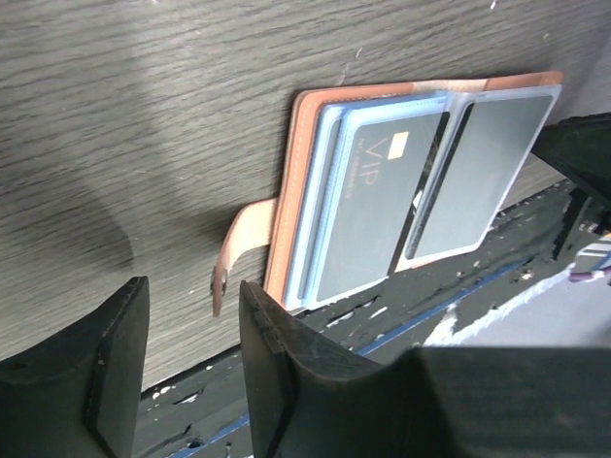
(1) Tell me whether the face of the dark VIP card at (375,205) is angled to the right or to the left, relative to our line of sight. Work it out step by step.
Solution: Normal (right, down, forward): (0.62, 0.48, -0.62)
Result: right
